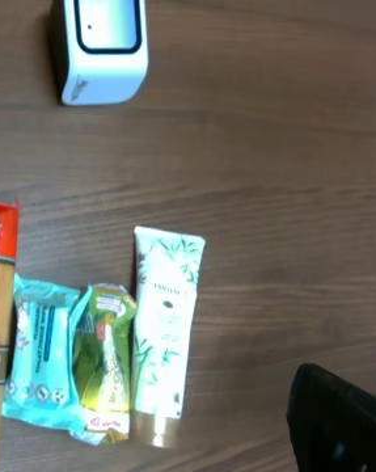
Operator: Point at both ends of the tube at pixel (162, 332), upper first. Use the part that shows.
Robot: (169, 229) and (153, 445)
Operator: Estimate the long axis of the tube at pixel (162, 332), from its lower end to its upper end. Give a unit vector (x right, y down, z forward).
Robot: (0.04, -0.89, 0.44)
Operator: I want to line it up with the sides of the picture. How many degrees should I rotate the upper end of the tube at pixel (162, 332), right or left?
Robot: turn it 4° left
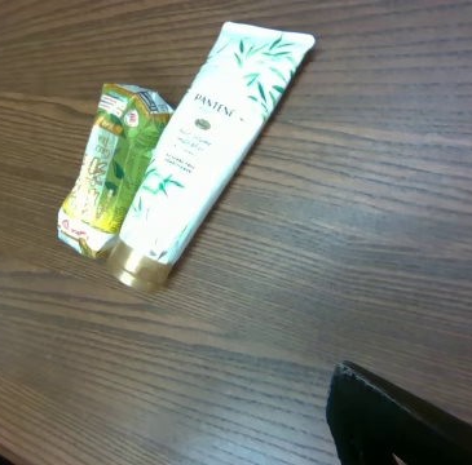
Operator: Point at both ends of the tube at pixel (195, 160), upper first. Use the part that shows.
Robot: (271, 16) and (129, 286)
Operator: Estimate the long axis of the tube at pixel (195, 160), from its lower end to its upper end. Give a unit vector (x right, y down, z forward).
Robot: (0.46, -0.89, 0.05)
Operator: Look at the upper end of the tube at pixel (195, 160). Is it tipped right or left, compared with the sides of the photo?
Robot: right
